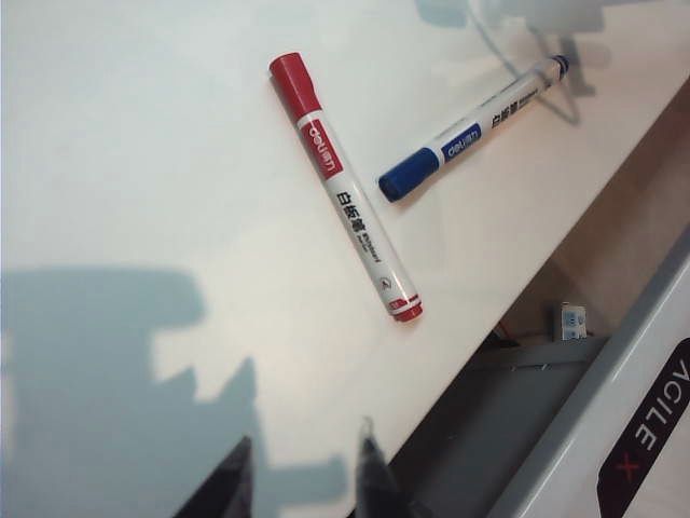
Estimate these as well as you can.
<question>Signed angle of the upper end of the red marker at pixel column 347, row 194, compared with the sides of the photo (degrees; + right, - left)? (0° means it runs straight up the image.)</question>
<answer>-27</answer>
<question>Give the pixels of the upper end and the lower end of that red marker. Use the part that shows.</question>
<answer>column 278, row 56 and column 410, row 320</answer>
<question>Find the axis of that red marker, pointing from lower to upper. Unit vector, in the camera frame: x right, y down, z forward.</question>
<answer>(-0.45, -0.89, 0.00)</answer>
